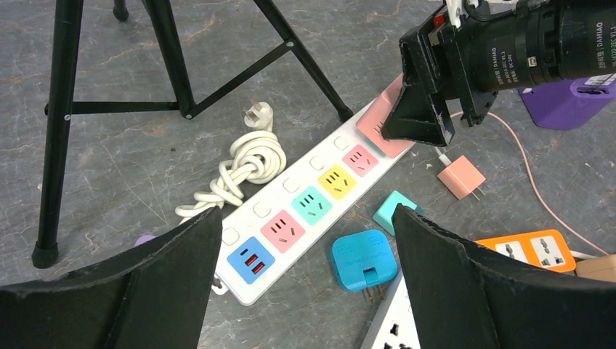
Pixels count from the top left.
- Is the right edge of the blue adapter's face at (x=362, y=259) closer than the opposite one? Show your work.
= Normal (right, down, forward): [0.15, -0.44, -0.88]
Result: Nope.
